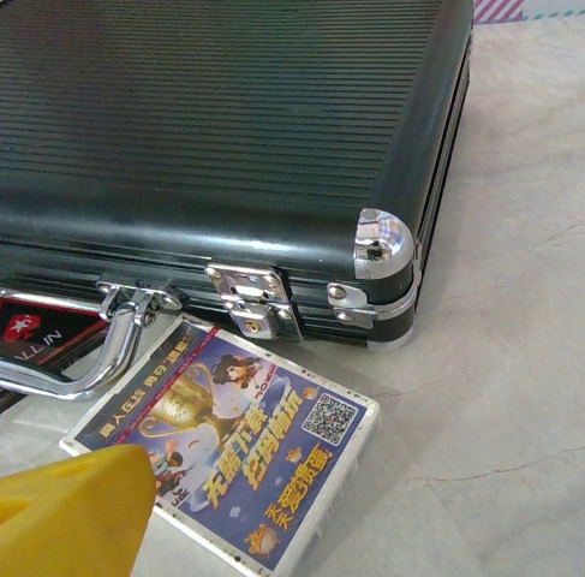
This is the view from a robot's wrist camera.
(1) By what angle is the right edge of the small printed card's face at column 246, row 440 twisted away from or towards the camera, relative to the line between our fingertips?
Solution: 3 degrees towards
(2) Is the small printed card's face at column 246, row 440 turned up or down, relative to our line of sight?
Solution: up
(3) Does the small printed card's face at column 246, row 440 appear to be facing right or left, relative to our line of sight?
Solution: left
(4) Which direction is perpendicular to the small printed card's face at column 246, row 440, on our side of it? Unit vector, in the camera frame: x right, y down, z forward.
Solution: [-0.20, -0.62, -0.75]
